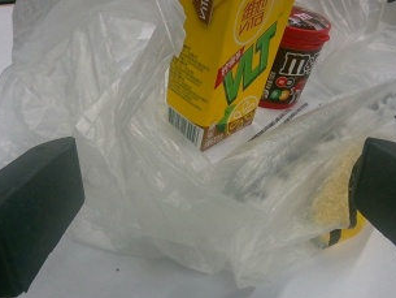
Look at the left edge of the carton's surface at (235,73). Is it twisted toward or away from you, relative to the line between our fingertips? Toward me
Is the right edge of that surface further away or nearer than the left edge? Further away
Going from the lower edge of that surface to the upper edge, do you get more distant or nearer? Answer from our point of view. Nearer
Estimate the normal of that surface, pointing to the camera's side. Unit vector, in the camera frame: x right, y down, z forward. x=0.68, y=0.56, z=-0.47
